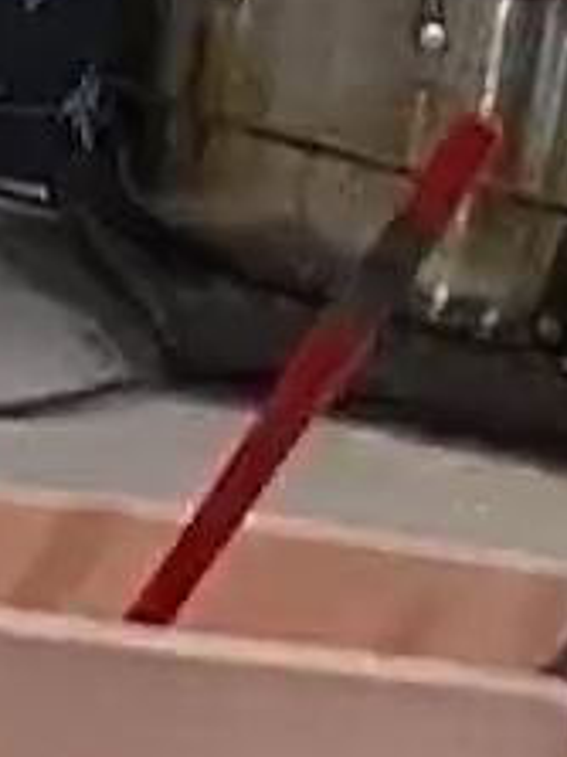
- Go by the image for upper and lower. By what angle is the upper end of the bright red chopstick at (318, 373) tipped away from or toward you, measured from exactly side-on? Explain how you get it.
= Ends: upper (492, 121); lower (141, 627)
Axis, lower to upper (right, down, forward): (0.57, -0.82, -0.08)
Result: toward me by 4°
